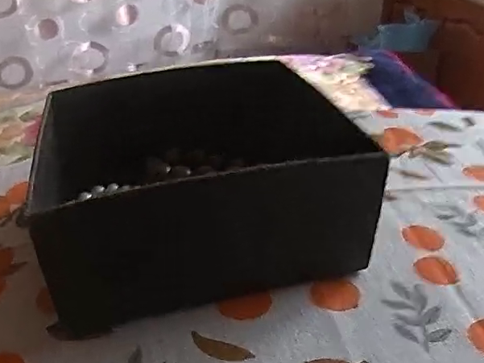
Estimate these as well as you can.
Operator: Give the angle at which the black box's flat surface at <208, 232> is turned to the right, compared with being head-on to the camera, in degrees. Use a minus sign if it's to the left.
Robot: 16
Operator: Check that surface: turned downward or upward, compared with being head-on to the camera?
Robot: Down
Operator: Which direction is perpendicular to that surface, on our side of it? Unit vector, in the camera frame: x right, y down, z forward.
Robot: (0.27, 0.49, -0.83)
